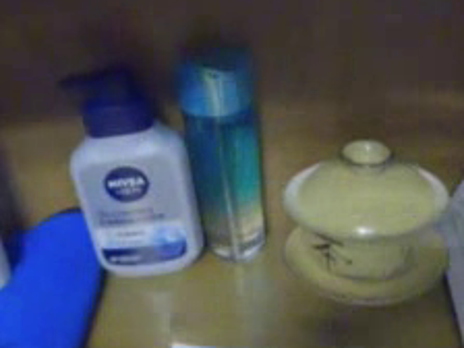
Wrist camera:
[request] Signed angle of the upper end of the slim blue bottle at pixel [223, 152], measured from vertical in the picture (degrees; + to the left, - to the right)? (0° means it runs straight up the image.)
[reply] 8
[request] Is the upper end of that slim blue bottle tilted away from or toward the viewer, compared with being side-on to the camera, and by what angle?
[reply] 31 degrees toward the viewer
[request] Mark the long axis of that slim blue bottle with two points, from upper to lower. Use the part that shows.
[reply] [208, 46] and [239, 260]
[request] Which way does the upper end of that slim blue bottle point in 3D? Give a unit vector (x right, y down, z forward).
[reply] [-0.10, -0.84, -0.54]
